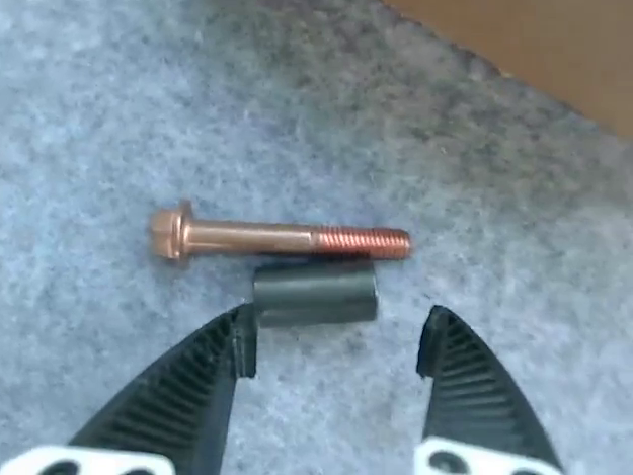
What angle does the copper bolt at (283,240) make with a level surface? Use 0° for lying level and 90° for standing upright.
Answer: 3°
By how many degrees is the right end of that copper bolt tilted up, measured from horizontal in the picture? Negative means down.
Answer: -3
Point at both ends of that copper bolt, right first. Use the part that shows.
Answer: (411,247) and (149,232)
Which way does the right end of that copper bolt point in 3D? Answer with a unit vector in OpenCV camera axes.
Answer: [1.00, 0.06, 0.02]
